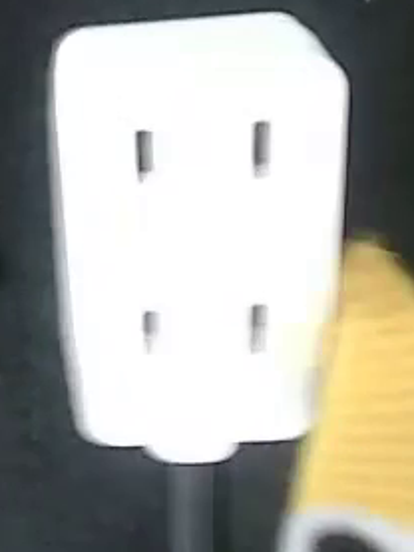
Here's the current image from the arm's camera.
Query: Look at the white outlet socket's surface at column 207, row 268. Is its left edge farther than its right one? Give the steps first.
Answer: Normal (right, down, forward): x=0.12, y=0.53, z=-0.84
Result: no
